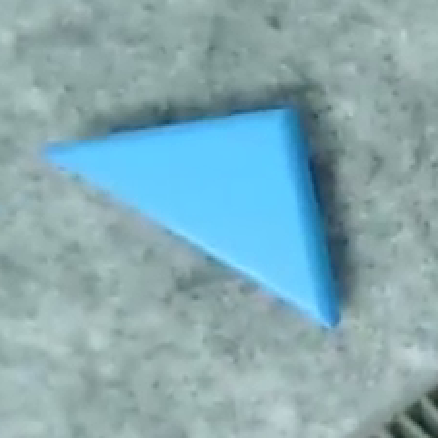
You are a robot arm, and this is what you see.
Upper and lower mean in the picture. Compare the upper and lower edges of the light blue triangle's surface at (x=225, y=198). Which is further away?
The lower edge
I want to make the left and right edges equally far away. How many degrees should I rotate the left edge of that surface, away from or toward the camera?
Turn it 21° toward the camera
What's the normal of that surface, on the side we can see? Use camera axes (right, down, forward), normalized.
[-0.35, 0.19, -0.92]
